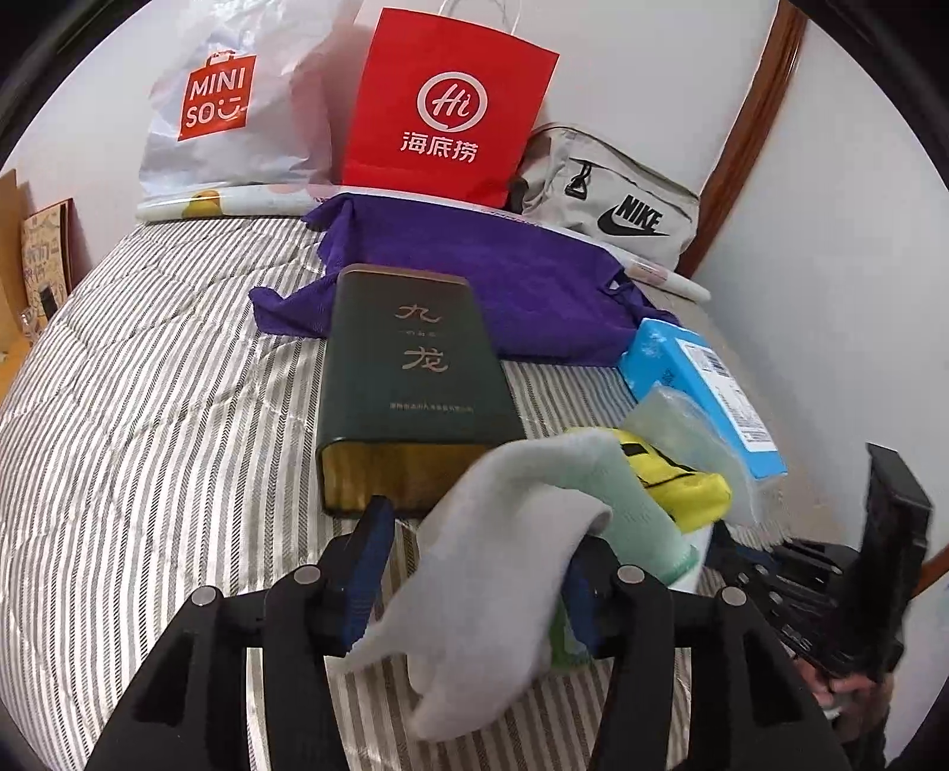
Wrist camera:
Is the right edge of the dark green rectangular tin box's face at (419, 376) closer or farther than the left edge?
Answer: Farther.
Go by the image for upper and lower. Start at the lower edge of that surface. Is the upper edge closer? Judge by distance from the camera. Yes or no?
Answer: No.
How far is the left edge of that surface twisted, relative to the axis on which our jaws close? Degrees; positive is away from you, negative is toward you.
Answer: -15
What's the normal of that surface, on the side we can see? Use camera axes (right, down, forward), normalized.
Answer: x=0.29, y=-0.68, z=-0.67
